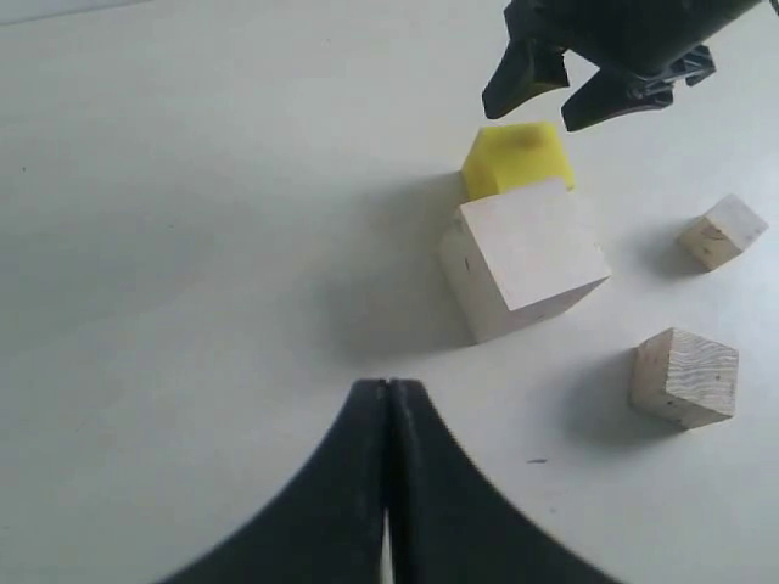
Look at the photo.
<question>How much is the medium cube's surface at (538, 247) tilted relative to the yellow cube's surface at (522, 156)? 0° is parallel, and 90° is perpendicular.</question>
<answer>1 degree</answer>
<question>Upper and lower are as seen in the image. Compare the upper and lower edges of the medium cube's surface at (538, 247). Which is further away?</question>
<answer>the upper edge</answer>
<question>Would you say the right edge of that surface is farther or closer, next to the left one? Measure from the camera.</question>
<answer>farther</answer>
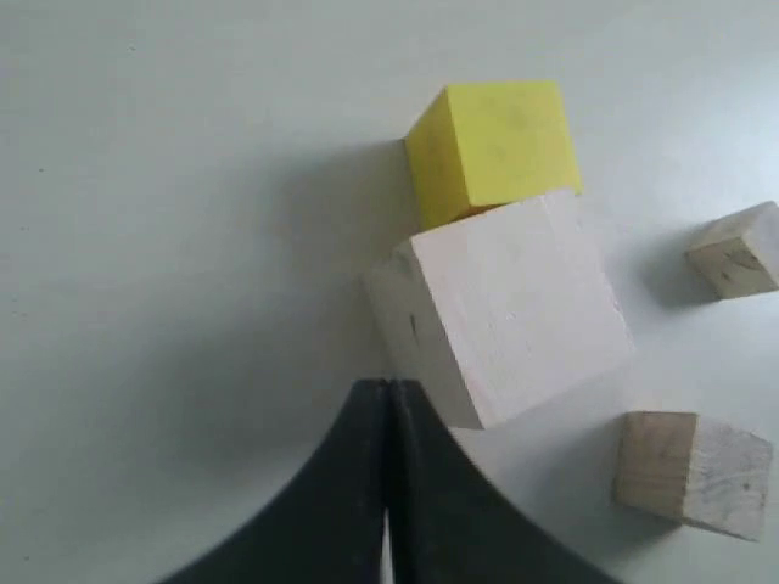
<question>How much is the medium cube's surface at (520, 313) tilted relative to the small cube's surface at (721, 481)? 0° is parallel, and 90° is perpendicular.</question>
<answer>0 degrees</answer>
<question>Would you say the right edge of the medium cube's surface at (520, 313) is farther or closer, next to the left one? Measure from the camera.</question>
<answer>farther</answer>
